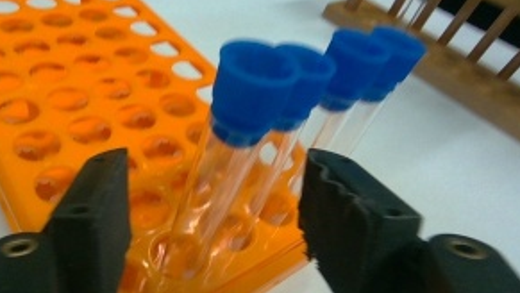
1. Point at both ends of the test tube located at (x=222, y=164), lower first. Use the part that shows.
(x=177, y=279) and (x=269, y=46)
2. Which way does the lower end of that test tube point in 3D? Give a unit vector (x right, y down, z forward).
(-0.31, 0.64, 0.71)
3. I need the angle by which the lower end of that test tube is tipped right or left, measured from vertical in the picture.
22° left
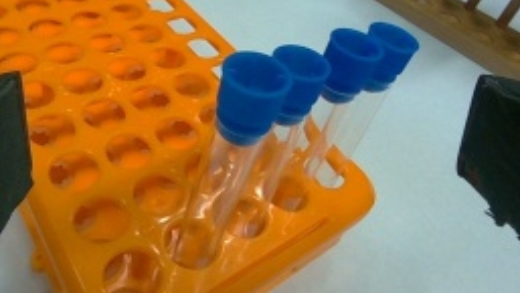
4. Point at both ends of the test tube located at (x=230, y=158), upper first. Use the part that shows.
(x=267, y=55) and (x=190, y=269)
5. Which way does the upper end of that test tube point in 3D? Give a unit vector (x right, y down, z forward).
(0.25, -0.58, -0.77)
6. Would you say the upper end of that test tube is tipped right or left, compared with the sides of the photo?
Right
